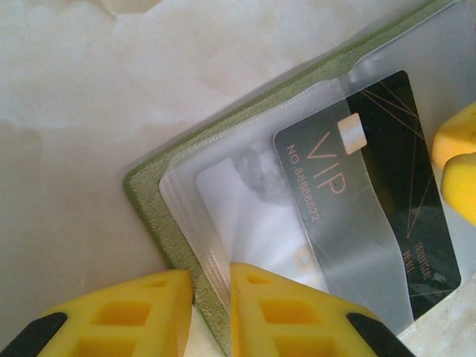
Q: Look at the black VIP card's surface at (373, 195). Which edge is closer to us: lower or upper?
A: Upper
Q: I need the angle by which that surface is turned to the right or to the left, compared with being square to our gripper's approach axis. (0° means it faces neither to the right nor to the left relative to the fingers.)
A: Right by 25°
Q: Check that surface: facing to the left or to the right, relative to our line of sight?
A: Right
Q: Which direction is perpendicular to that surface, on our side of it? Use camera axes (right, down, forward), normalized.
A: (0.48, 0.08, -0.88)
